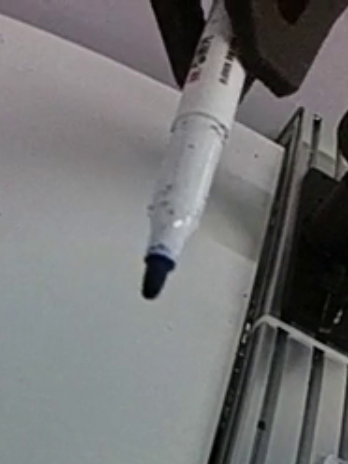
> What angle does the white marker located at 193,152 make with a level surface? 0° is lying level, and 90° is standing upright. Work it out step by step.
Ends: upper 235,4; lower 152,299
Axis, lower to upper (right, down, forward): [0.22, -0.80, 0.55]
Up: [0.38, -0.68, -0.63]
Result: 16 degrees
